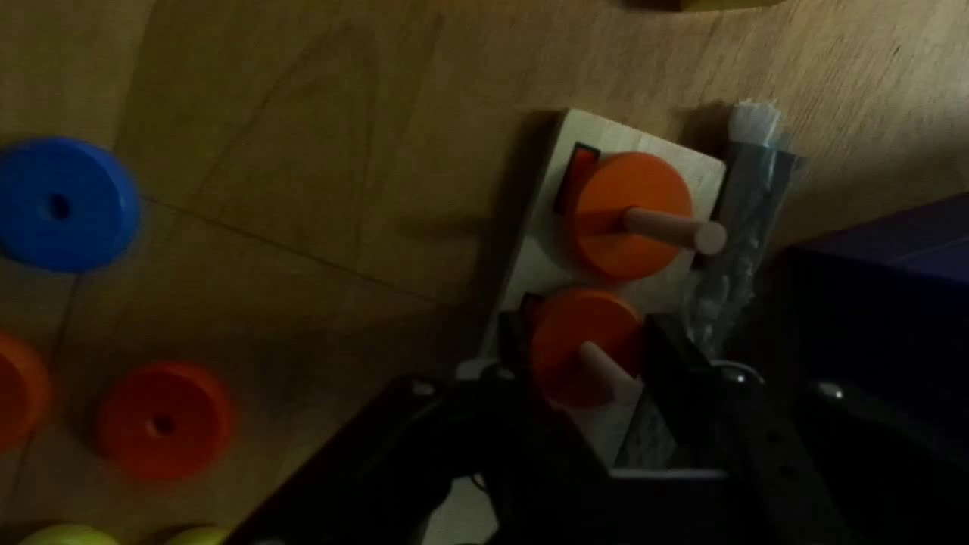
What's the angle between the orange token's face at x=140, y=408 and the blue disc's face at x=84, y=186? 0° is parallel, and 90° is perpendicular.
2°.

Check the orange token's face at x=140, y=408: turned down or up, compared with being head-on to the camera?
Down.

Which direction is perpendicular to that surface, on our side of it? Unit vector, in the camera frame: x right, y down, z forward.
[0.11, 0.17, -0.98]

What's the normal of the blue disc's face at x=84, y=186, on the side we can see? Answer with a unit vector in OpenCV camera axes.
[0.12, 0.20, -0.97]

